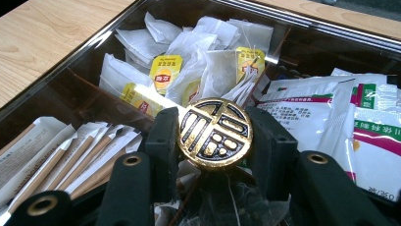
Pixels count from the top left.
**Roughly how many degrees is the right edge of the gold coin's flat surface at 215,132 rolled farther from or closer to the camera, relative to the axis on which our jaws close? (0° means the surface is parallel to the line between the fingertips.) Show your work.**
Normal (right, down, forward): (-0.04, -0.49, -0.87)
Line between the fingertips: (1.00, 0.00, 0.04)
Result: Closer by 4 deg

